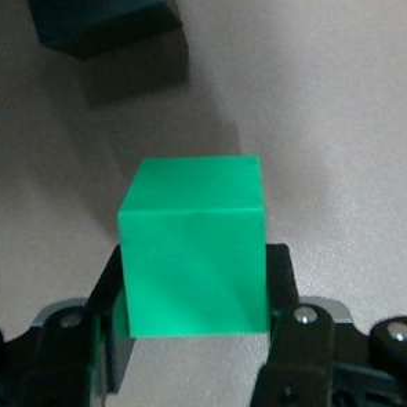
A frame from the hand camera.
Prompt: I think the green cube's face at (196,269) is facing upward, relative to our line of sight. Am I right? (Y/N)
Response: N

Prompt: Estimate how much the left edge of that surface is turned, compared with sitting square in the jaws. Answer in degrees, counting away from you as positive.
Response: 1

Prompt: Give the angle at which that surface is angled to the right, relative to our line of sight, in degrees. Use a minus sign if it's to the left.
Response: -5

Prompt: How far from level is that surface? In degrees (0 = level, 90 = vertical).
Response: 6°

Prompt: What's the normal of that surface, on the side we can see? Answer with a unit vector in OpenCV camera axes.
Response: [-0.07, 0.30, -0.95]

